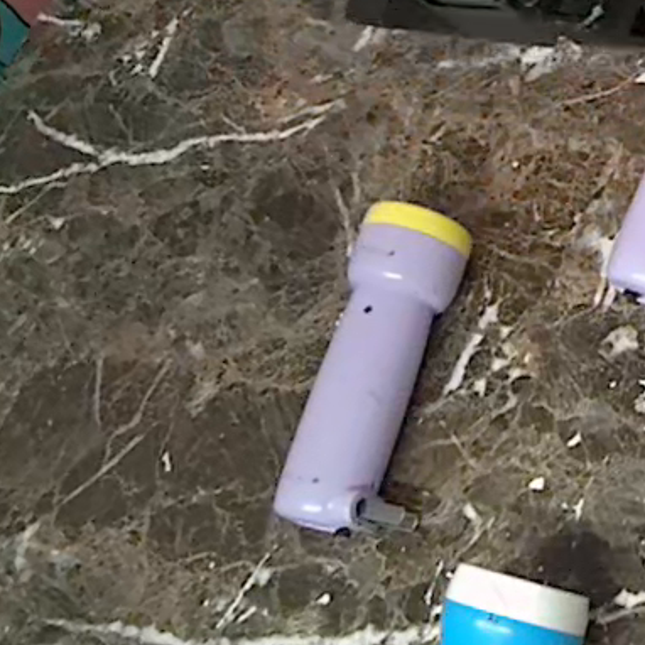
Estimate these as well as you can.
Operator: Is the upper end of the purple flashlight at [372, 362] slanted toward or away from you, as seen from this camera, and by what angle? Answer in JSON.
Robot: {"direction": "away", "degrees": 8}
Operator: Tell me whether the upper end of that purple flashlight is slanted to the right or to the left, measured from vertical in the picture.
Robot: Right
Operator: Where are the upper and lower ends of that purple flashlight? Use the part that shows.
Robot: [427, 207] and [313, 530]
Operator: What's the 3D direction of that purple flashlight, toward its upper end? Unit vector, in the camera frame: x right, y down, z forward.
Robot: x=0.33, y=-0.93, z=0.16
